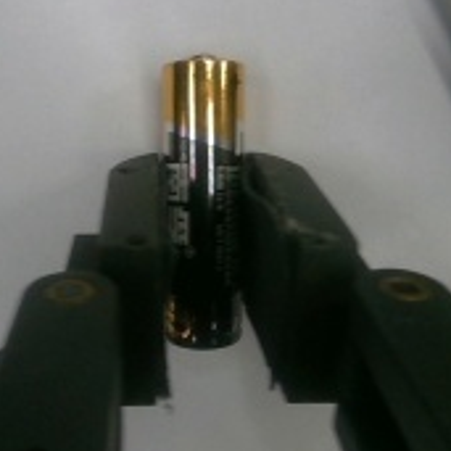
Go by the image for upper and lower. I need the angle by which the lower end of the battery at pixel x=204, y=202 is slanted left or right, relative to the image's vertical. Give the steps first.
Ends: lower x=205, y=346; upper x=204, y=56
Result: 0°.
